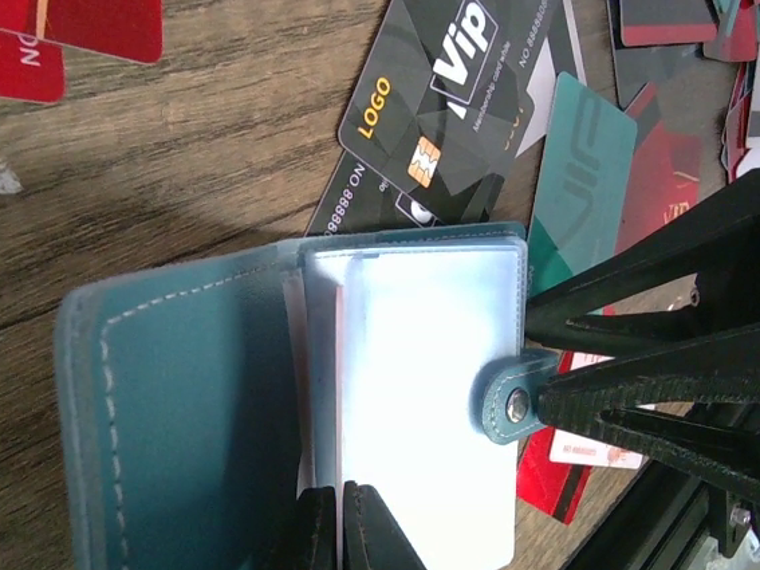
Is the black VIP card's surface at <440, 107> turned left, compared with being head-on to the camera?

no

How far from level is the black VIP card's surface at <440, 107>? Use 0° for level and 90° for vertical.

1 degree

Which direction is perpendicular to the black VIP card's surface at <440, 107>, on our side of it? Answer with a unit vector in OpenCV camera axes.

(0.66, 0.09, -0.74)

